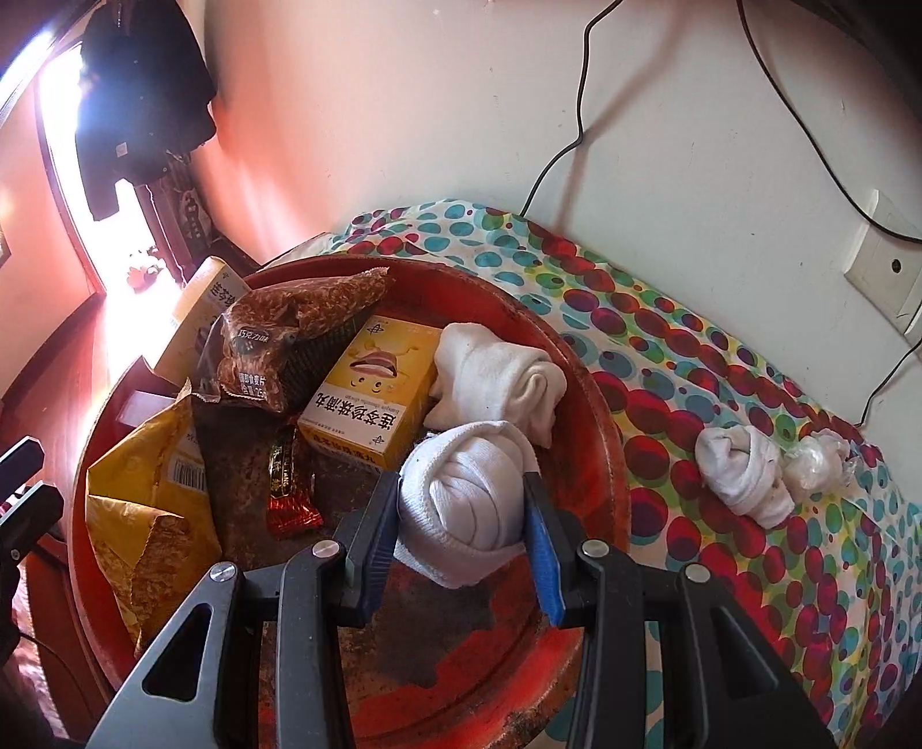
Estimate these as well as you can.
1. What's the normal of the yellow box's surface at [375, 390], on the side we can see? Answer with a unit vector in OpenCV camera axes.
(0.00, -0.65, -0.76)
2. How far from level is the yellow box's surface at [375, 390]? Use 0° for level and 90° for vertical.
1°
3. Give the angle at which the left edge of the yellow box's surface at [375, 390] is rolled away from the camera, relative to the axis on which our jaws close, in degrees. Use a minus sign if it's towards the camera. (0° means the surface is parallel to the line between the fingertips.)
0
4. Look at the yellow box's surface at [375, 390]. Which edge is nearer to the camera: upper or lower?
lower
